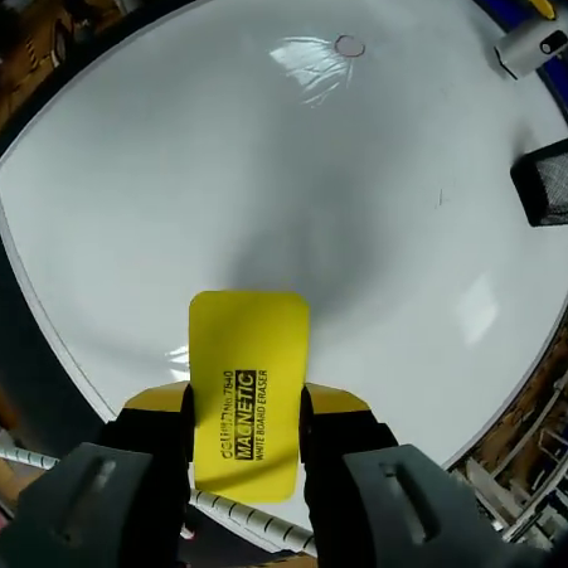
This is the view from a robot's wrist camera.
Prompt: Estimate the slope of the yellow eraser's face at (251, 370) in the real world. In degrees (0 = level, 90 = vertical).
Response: 16 deg.

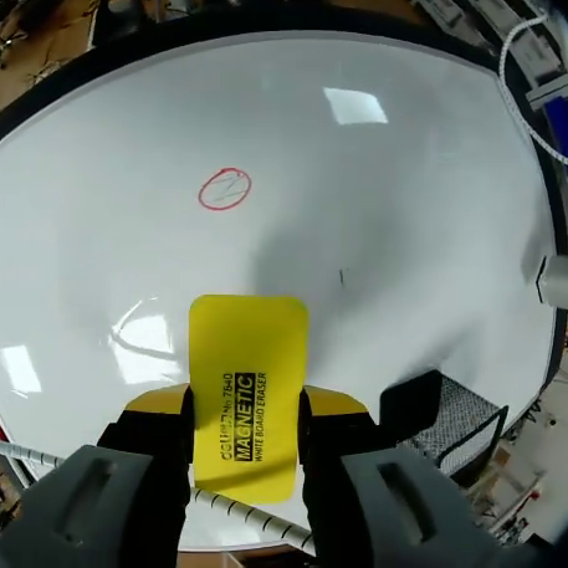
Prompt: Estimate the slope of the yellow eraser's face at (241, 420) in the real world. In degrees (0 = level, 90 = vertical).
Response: 11 deg.

